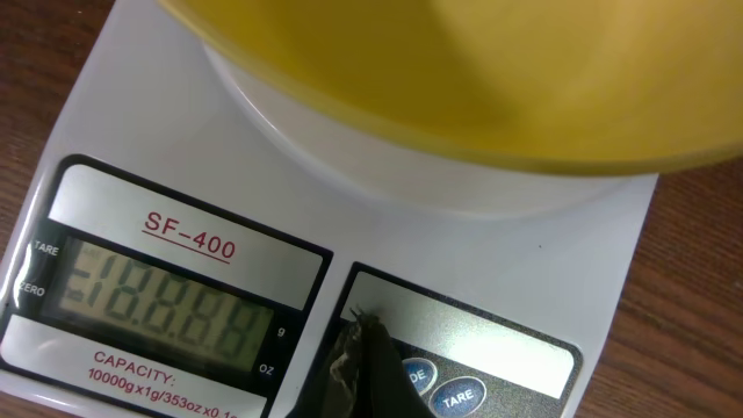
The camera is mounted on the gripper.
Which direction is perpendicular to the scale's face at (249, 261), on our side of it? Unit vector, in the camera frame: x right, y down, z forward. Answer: x=0.08, y=0.04, z=-1.00
